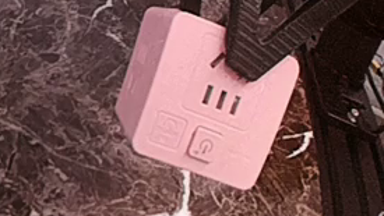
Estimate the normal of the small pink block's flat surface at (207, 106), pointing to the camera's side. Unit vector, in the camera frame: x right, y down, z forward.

x=0.24, y=0.21, z=-0.95

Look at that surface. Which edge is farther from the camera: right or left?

Right.

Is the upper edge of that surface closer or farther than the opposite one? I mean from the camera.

Closer.

